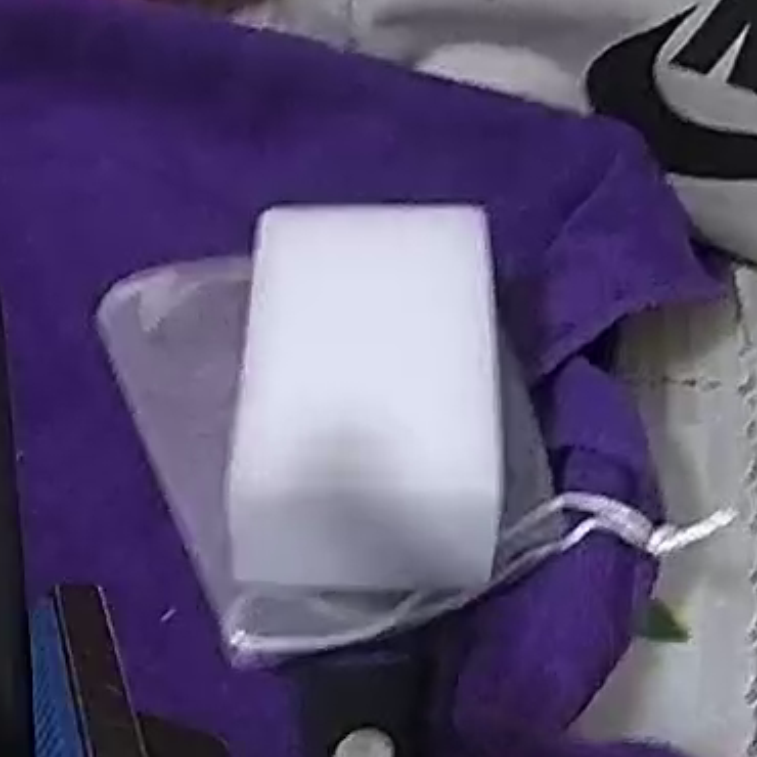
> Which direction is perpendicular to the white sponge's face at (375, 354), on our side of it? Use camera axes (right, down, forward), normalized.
(0.00, -0.66, -0.75)
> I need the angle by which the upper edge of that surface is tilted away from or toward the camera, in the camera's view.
away by 42 deg
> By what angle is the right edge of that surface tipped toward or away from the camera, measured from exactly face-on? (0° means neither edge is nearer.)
0 deg
